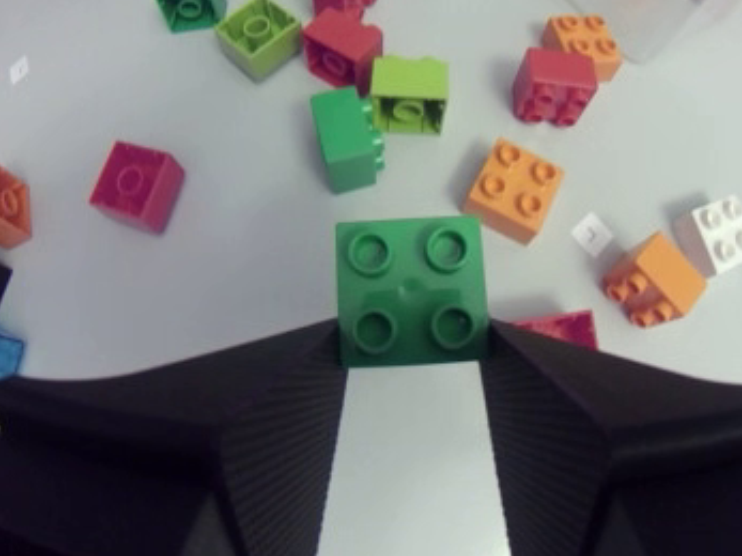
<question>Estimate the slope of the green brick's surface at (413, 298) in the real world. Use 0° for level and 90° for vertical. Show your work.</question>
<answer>Normal (right, down, forward): [-0.11, -0.14, -0.98]
Up: [-0.03, -0.23, -0.97]
Result: 6 deg</answer>
